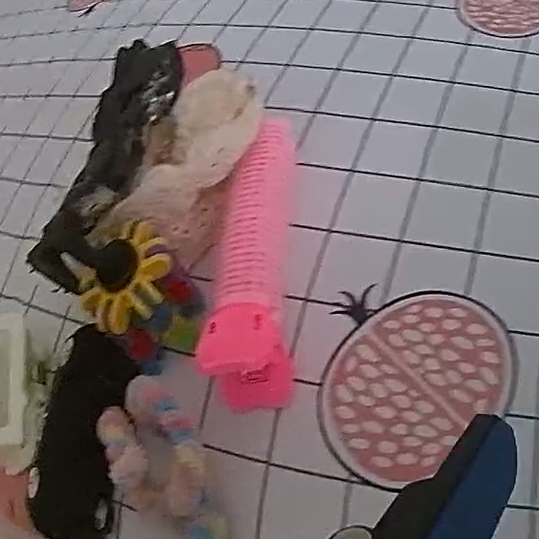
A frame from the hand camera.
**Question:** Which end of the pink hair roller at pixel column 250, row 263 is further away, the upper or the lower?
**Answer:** upper

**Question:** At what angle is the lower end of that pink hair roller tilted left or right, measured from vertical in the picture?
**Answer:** left by 6 degrees

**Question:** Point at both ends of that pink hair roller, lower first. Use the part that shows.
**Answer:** column 244, row 411 and column 274, row 118

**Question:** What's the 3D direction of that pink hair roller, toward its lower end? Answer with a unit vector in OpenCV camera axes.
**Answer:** [-0.08, 0.85, -0.53]

